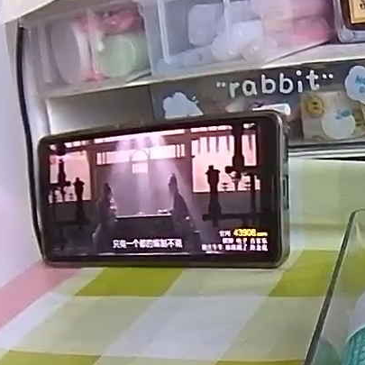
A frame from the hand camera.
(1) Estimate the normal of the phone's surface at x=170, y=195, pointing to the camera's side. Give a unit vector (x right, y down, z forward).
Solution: x=-0.53, y=0.05, z=-0.85
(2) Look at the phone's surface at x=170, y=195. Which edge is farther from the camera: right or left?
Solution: The left edge.
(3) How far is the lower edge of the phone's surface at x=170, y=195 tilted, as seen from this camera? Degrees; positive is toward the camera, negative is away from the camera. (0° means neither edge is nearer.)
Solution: -5
